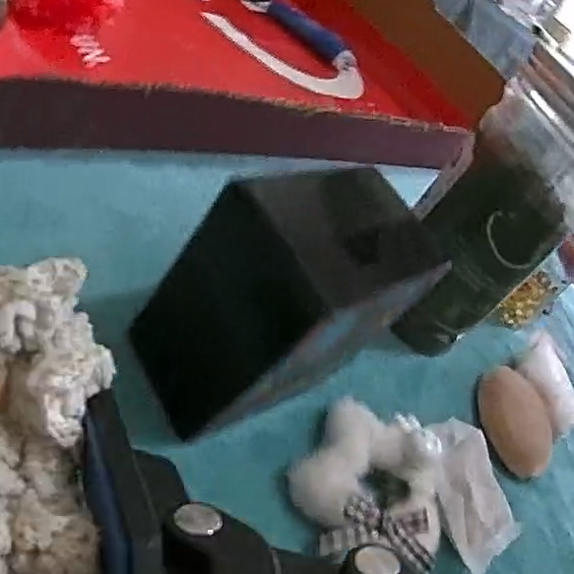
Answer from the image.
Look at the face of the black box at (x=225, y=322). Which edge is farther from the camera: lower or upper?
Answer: Lower.
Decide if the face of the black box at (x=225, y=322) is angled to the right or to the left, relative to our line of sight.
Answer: Left.
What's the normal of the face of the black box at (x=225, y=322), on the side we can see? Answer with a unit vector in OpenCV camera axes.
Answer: x=-0.62, y=0.16, z=-0.77
